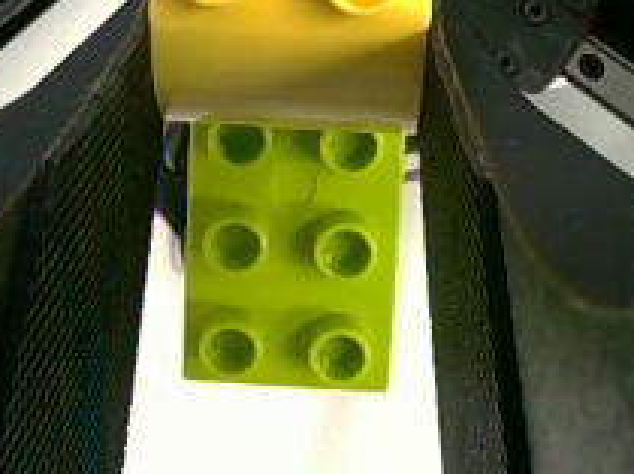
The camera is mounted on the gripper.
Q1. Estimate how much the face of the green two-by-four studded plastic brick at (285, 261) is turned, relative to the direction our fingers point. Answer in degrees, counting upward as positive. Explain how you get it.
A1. Normal (right, down, forward): [0.01, 0.39, -0.92]
Fingers: [0.02, -0.92, 0.38]
Result: 44

